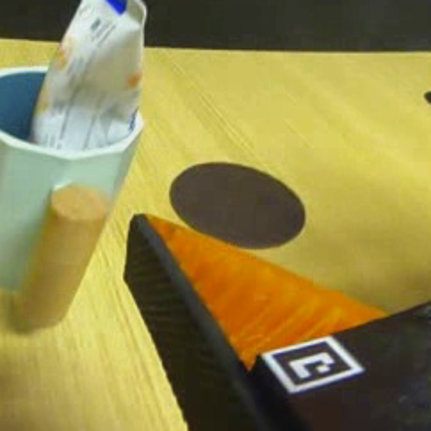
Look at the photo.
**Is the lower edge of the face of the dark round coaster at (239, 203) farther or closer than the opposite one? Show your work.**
Normal (right, down, forward): x=0.35, y=-0.68, z=-0.64
Result: closer

